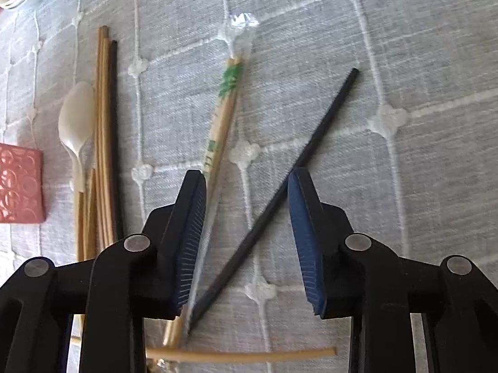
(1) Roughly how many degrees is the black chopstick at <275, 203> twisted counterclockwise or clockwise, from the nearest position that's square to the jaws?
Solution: Clockwise by 31°
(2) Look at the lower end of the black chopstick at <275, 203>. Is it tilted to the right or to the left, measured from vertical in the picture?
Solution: To the left
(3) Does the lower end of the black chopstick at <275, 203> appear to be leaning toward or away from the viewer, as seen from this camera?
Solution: Away from the viewer
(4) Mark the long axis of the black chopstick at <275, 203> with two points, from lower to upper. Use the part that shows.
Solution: <183, 329> and <356, 68>
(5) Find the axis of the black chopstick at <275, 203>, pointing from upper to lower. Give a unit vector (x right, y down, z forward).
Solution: (-0.51, 0.81, 0.28)
